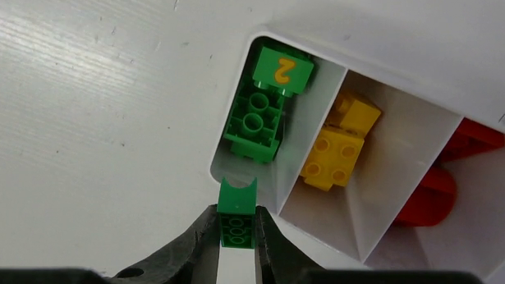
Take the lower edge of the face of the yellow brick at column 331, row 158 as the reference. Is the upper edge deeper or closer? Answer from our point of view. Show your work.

Normal (right, down, forward): [-0.01, 0.27, -0.96]
Result: closer

